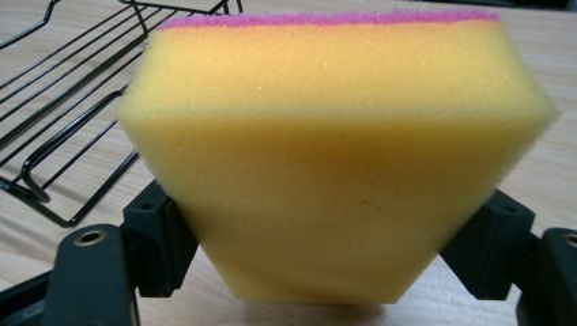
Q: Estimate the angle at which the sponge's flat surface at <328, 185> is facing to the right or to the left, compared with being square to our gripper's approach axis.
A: To the left by 5 degrees.
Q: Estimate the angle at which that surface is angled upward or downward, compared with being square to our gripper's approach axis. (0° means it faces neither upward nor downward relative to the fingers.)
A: Downward by 33 degrees.
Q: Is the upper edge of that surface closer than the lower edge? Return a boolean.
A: True
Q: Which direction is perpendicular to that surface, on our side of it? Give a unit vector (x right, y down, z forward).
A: [-0.08, 0.77, -0.63]
